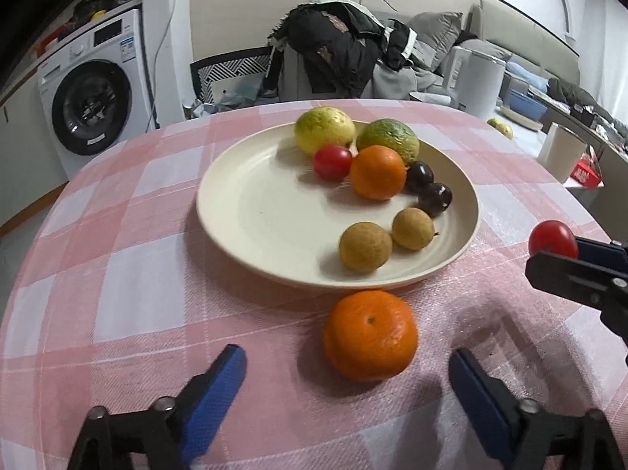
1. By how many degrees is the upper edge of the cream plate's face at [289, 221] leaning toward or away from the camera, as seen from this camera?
away from the camera by 48°
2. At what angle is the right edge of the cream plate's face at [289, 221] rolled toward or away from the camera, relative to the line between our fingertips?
away from the camera by 5°
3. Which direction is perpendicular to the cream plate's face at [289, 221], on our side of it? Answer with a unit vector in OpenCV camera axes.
(0.02, -0.71, -0.70)
